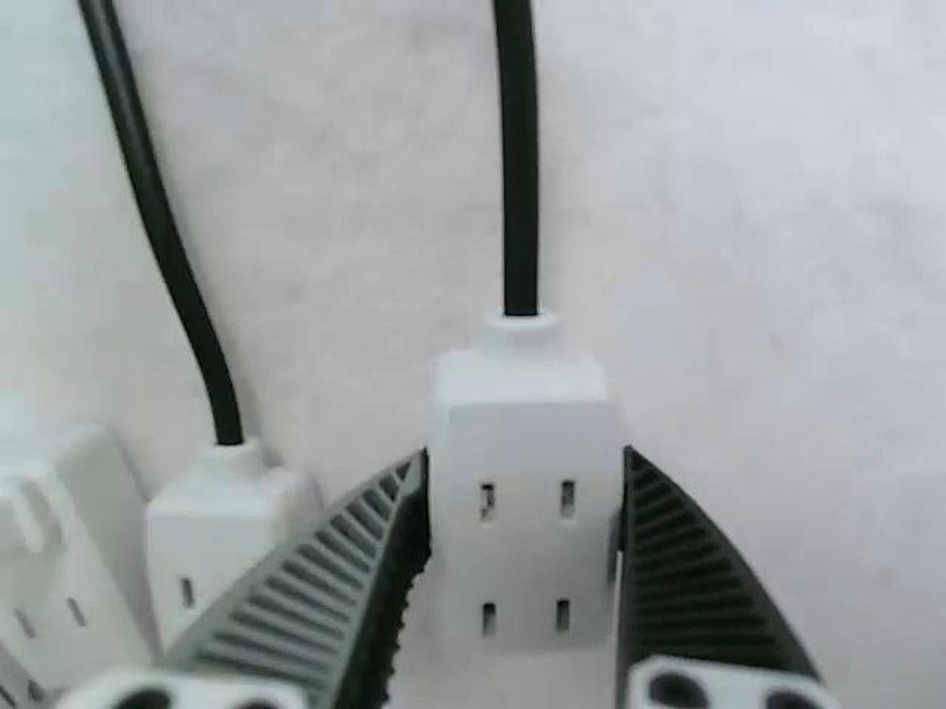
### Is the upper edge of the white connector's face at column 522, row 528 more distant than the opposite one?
no

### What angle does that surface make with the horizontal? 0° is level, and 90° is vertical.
7°

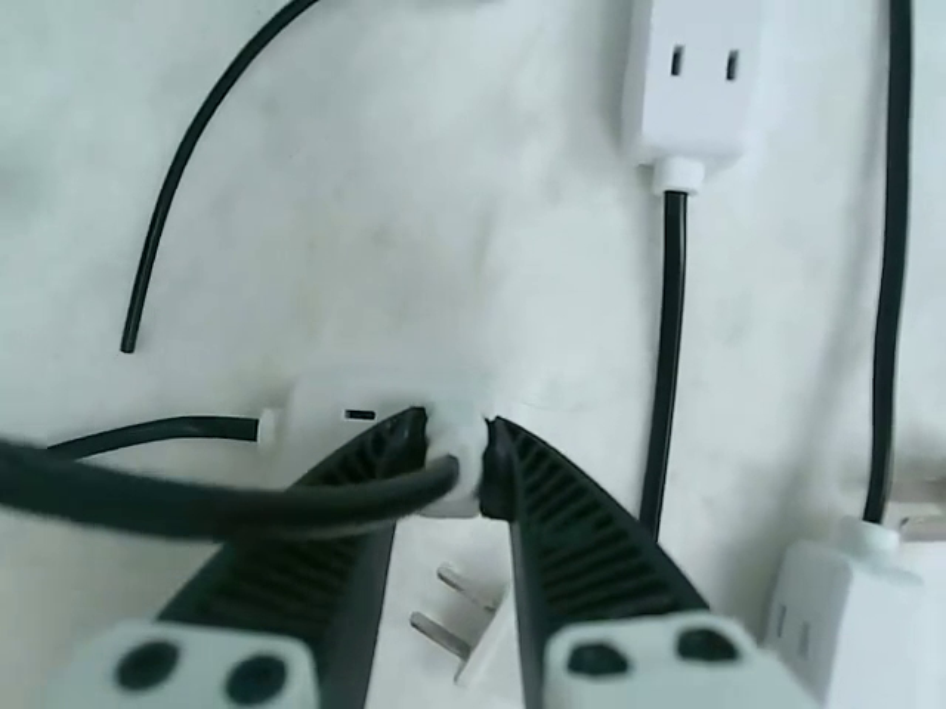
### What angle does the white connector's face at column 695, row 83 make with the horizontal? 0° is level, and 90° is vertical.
5°

